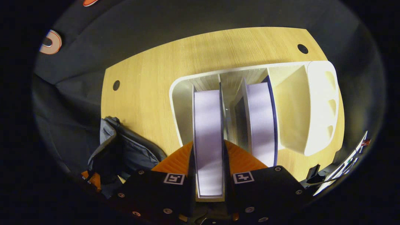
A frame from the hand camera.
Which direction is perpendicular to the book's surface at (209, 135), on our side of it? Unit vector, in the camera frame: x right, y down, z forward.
(-0.14, -0.14, -0.98)
